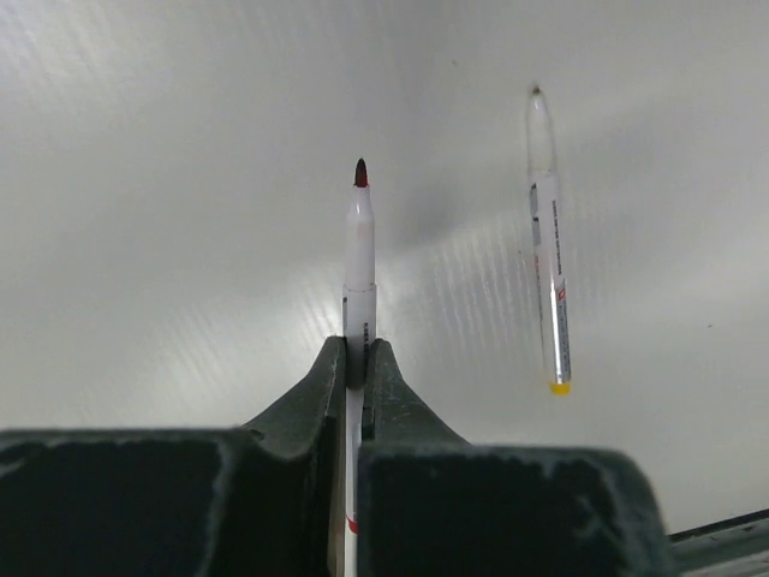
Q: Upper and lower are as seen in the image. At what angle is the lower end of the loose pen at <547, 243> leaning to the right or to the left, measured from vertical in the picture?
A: 4° right.
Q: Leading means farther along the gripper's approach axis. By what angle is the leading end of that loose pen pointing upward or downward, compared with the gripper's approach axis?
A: 62° up.
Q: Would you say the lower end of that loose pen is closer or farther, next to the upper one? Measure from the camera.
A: Farther.
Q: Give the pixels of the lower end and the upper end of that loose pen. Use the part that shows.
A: <557, 394> and <536, 85>
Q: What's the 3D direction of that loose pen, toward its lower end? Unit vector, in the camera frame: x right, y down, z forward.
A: x=0.19, y=0.92, z=0.35
